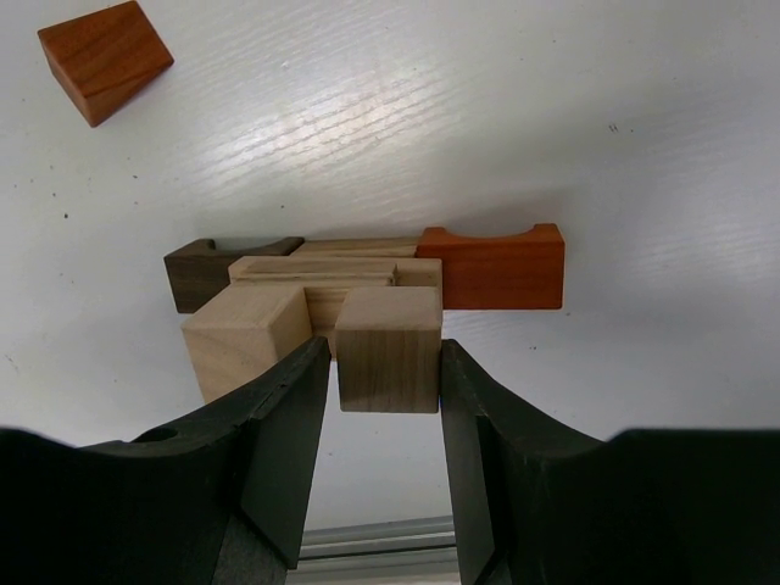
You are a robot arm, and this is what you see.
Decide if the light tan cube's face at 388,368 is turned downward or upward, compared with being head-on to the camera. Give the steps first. Normal (right, down, forward): x=-0.06, y=0.44, z=-0.89
Result: Downward
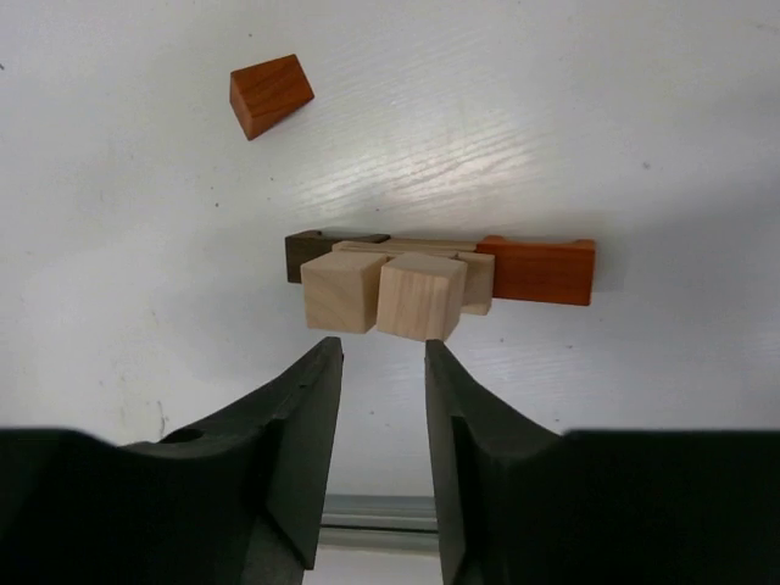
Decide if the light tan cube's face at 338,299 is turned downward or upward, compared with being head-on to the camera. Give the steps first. Normal (right, down, forward): x=-0.37, y=0.26, z=-0.89
Result: Downward
